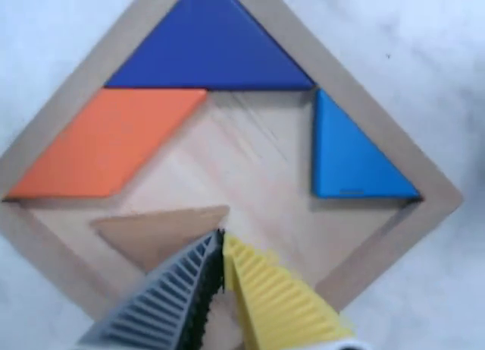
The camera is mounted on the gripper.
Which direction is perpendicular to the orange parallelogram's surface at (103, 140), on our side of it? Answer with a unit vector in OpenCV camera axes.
(-0.01, 0.12, -0.99)
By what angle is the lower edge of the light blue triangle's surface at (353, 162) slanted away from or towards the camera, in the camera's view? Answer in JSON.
{"direction": "away", "degrees": 3}
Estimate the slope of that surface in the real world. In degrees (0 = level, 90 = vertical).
1°
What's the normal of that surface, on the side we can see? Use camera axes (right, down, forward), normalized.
(-0.03, 0.09, -1.00)
